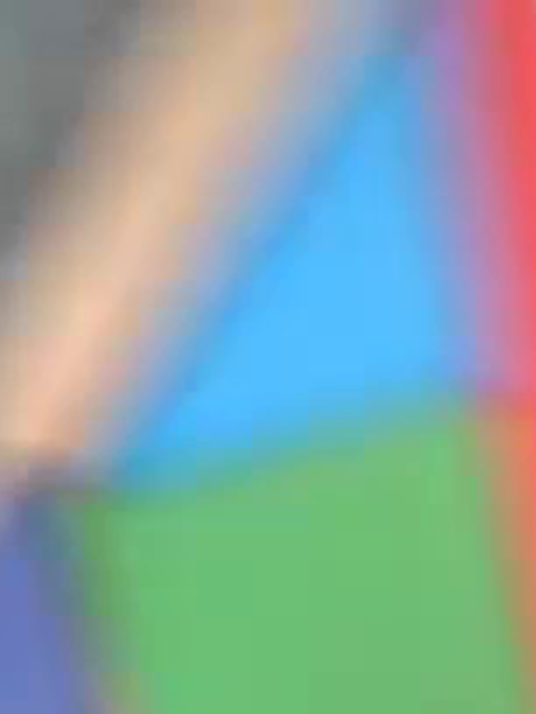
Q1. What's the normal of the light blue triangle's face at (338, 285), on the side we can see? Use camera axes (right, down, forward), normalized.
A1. [-0.07, 0.23, -0.97]

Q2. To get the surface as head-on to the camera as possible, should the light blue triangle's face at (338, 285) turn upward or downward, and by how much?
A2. turn it upward by 11 degrees

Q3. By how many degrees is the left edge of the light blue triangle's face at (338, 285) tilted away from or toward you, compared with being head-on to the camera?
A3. away from me by 2 degrees

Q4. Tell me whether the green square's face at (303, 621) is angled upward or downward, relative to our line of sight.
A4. downward

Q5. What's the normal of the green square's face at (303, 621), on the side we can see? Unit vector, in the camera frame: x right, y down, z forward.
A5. [-0.05, 0.23, -0.97]

